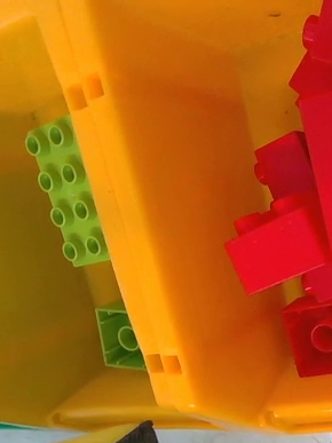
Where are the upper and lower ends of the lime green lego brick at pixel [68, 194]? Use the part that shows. [47, 117] and [87, 265]
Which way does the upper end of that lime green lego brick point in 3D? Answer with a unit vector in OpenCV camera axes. x=-0.18, y=-0.98, z=-0.06
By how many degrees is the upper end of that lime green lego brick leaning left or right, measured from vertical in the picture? Left by 15 degrees
